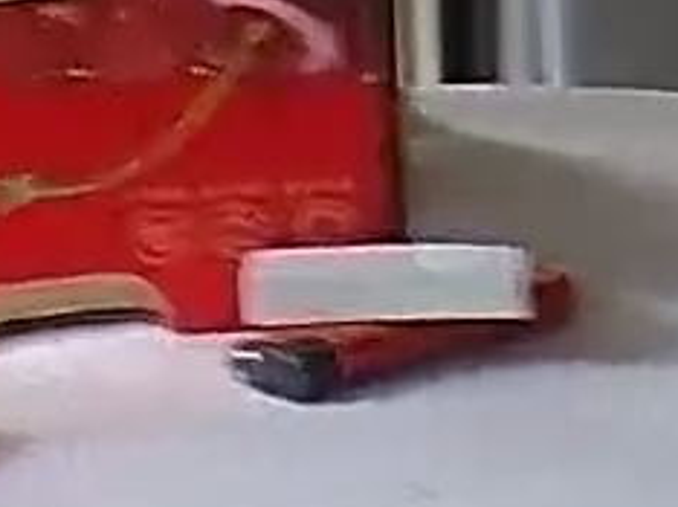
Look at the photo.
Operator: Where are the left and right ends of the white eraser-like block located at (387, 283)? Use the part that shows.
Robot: (239, 293) and (535, 278)
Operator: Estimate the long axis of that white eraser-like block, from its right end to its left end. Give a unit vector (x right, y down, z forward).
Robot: [-1.00, 0.08, -0.03]
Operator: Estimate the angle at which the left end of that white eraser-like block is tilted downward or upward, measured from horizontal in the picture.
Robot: 3° down.
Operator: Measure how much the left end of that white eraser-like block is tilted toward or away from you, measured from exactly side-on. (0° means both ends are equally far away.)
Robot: 3° toward.
